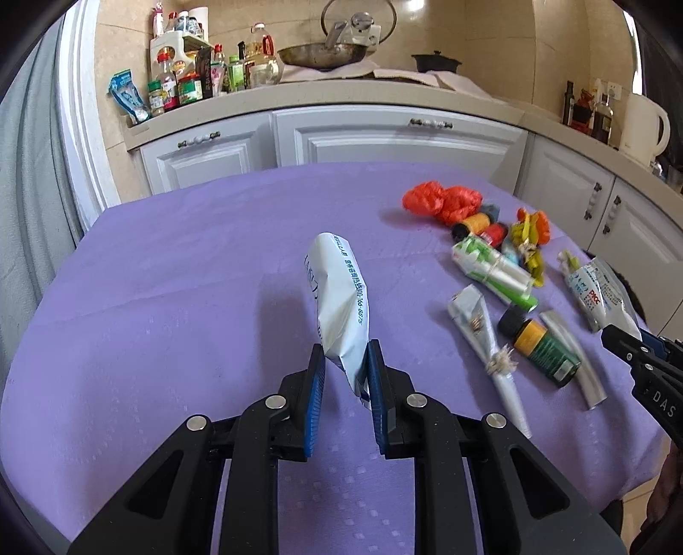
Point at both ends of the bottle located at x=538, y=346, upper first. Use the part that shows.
x=504, y=313 and x=570, y=380
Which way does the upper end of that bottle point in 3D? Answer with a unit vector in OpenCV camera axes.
[-0.45, -0.57, 0.69]
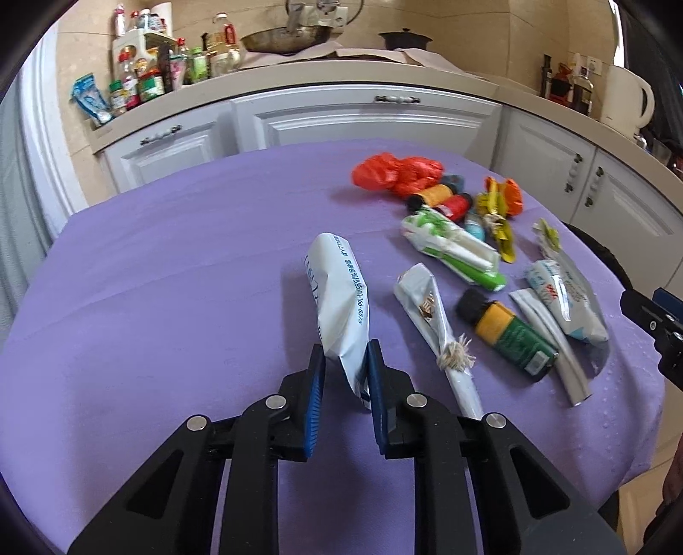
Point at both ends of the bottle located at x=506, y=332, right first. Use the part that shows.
x=549, y=369 and x=461, y=296
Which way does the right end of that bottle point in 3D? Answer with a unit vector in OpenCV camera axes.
[0.55, 0.52, -0.65]
